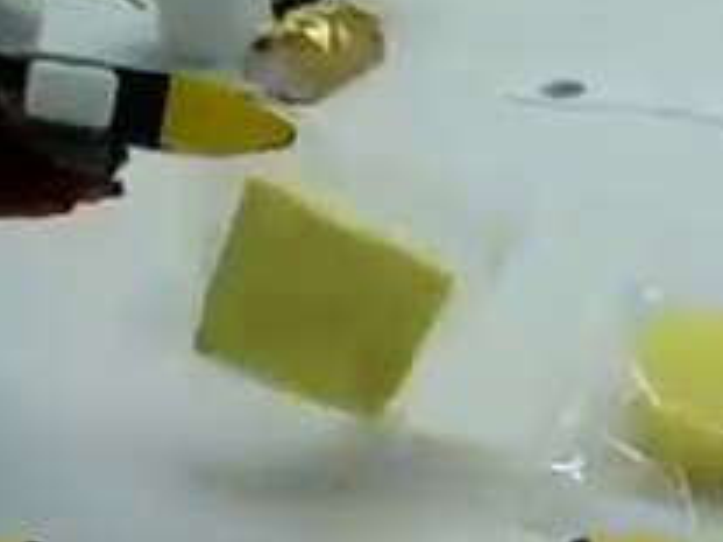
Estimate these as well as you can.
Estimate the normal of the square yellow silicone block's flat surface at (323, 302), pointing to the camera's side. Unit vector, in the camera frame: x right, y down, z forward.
(0.09, 0.38, -0.92)
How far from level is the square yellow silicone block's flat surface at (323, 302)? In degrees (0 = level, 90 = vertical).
79 degrees.
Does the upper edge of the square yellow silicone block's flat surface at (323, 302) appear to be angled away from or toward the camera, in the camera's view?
Toward.
